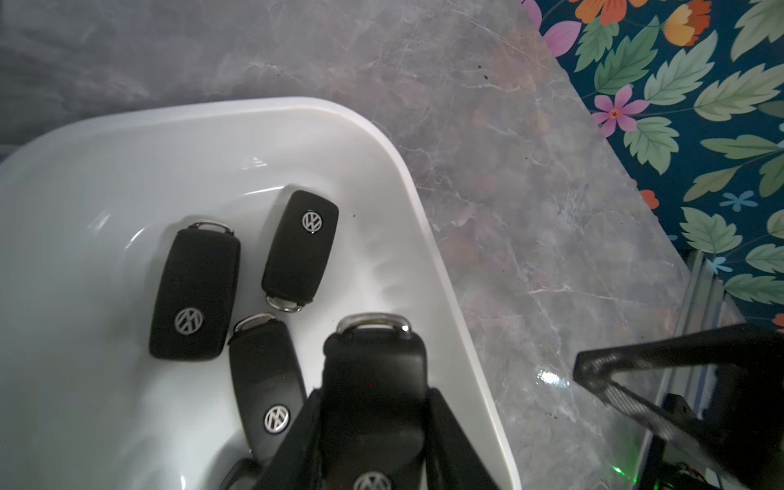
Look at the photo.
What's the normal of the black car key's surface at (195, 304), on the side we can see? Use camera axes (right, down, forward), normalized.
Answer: x=0.46, y=-0.21, z=-0.87
